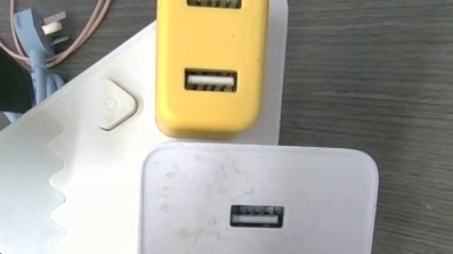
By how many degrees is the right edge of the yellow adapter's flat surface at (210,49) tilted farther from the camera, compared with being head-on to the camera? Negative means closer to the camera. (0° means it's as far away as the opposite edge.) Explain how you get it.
Normal (right, down, forward): [0.11, -0.06, -0.99]
Result: 5
